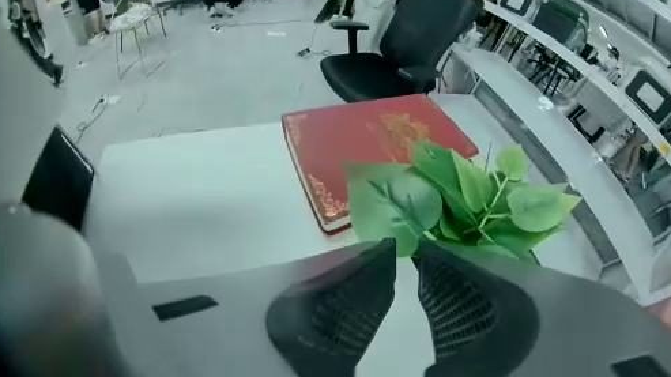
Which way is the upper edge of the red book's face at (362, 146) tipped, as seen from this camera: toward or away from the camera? Away from the camera.
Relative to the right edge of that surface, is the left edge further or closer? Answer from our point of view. Closer.
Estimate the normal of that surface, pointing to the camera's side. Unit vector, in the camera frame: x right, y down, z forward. x=0.07, y=-0.46, z=-0.88
